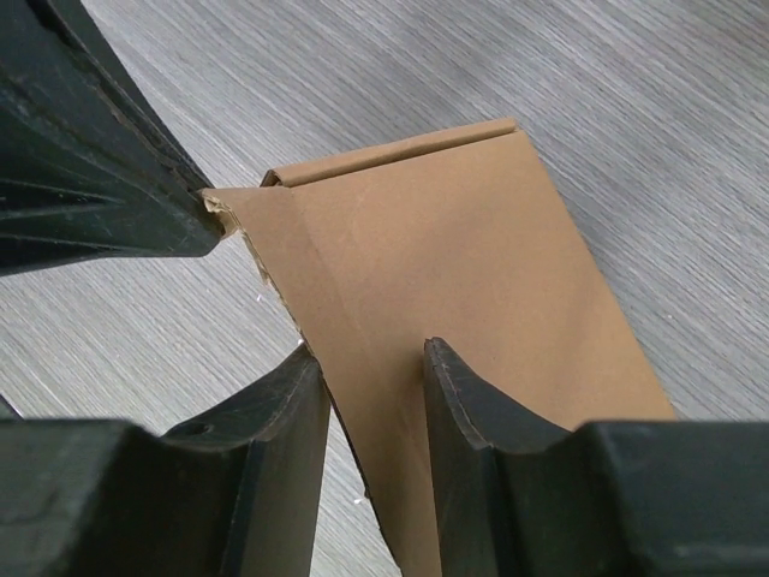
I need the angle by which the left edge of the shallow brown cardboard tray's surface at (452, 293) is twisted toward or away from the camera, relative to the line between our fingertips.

30 degrees toward

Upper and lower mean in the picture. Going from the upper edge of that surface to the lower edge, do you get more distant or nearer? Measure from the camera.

nearer

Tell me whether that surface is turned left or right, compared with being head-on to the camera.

right

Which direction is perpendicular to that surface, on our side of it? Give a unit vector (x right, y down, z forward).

(0.50, -0.31, -0.81)

